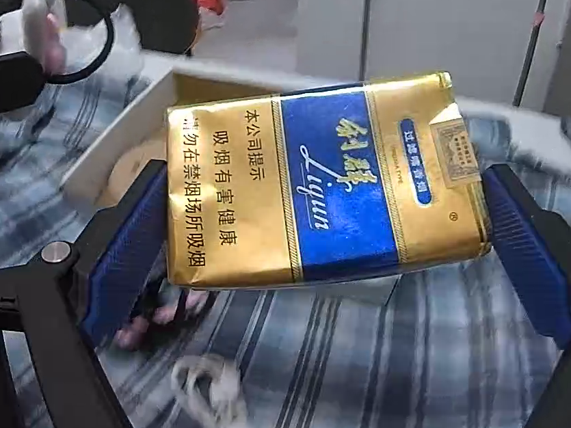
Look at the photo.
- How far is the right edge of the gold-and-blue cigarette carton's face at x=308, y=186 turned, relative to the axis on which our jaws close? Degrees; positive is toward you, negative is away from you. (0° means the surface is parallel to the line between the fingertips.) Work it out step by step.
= Normal (right, down, forward): x=-0.07, y=-0.19, z=-0.98
Line between the fingertips: x=1.00, y=0.02, z=-0.09
Result: 0
